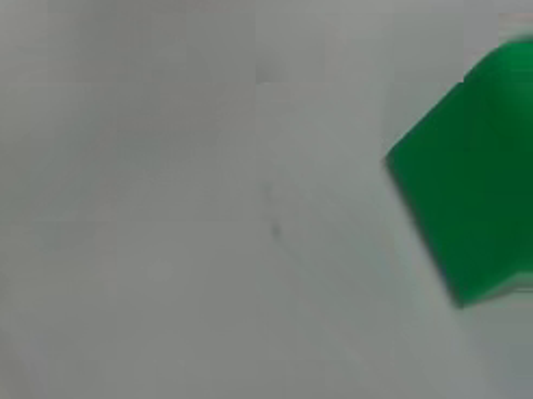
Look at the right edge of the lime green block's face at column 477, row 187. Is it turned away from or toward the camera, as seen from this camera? toward
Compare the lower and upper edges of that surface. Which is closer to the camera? upper
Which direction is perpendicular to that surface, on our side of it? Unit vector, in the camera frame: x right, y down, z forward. (-0.78, 0.20, -0.59)
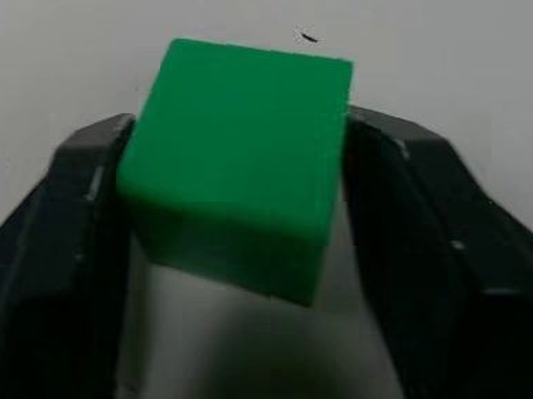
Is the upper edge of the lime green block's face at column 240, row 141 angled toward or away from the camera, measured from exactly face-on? away
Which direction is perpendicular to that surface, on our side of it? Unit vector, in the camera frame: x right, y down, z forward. (-0.02, -0.47, -0.88)
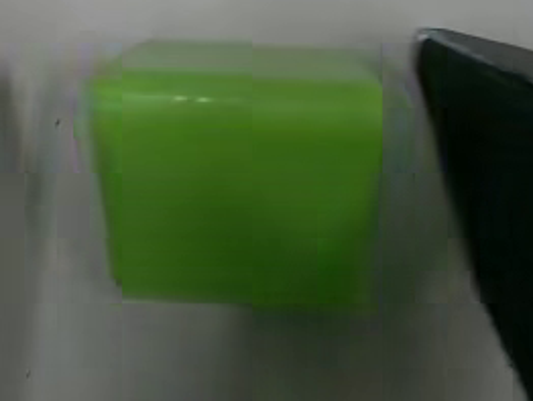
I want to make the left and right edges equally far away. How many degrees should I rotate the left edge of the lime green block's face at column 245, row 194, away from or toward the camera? turn it toward the camera by 5 deg
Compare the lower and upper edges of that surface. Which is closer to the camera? upper
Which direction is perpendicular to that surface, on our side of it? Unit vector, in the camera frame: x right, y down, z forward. (-0.05, 0.58, -0.81)
